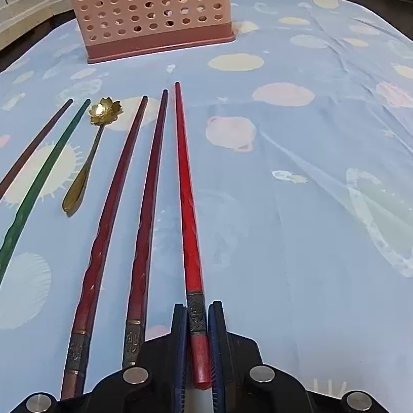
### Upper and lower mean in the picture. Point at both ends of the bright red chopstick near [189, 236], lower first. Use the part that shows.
[204, 389] and [177, 82]

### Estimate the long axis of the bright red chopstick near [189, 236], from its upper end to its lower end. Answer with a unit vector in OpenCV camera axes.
[0.10, 0.72, -0.68]

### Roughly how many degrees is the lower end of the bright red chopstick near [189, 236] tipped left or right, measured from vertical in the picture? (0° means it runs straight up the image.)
5 degrees right.

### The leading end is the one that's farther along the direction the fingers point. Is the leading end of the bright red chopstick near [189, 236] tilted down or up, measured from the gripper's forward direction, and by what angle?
37 degrees up.

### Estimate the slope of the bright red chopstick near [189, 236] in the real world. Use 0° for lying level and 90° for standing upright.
1 degree.

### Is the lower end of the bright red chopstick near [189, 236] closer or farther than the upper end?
Closer.

